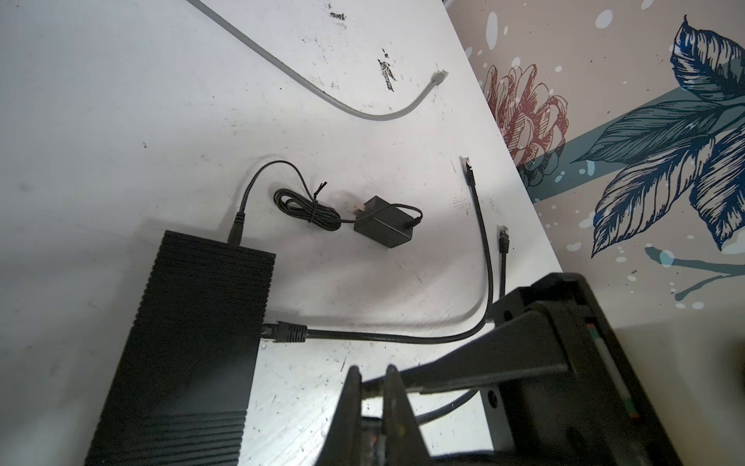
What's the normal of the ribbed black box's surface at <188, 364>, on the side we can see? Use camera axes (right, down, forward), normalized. (0.58, -0.28, -0.77)
